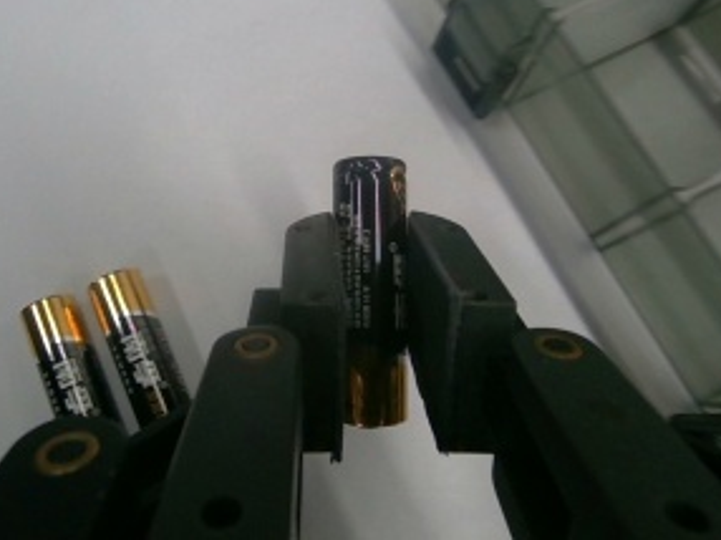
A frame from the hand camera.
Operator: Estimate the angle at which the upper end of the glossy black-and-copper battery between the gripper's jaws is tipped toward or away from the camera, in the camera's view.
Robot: 4° toward
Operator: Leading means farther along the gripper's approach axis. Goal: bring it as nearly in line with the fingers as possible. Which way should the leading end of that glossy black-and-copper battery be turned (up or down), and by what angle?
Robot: Turn it 70° down
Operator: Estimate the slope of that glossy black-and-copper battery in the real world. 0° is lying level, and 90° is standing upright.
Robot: 12°
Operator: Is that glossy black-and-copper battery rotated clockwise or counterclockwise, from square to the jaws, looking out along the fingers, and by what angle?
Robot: 3° counterclockwise
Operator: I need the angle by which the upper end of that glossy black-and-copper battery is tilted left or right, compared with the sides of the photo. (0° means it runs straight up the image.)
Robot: 3° left
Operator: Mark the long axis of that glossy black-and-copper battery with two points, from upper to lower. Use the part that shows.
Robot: [368, 156] and [379, 425]
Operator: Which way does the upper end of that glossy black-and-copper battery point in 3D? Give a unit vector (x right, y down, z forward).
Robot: [-0.04, -1.00, -0.03]
